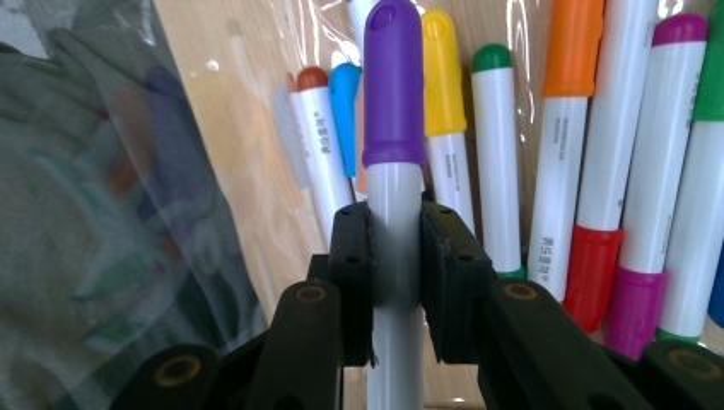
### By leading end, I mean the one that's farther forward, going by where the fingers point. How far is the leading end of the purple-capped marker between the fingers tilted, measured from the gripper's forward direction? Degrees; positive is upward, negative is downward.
68

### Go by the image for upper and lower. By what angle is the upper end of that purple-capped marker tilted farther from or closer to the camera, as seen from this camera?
6° farther

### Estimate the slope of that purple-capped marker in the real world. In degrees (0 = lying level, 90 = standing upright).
18°

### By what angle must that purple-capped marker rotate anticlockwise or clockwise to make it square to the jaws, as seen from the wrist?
Turn it 1° clockwise

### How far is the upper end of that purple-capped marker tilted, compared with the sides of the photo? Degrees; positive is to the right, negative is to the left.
-1

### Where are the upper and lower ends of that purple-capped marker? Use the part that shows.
x=393, y=0 and x=400, y=408

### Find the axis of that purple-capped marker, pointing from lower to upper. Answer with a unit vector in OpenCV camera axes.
x=-0.01, y=-1.00, z=0.08

